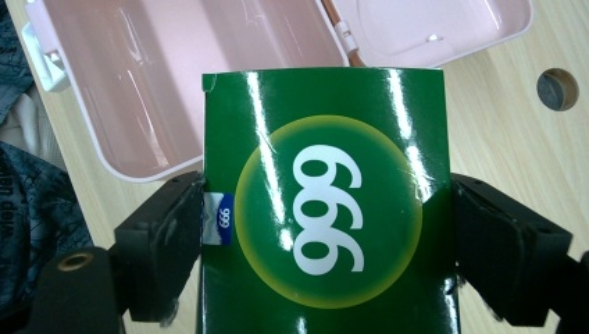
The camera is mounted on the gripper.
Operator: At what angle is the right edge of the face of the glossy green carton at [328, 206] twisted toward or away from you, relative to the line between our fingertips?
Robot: 2 degrees toward
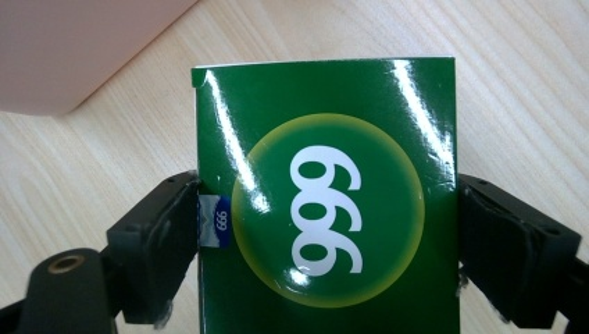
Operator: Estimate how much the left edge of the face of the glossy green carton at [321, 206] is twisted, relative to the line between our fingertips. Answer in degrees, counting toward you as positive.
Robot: -2
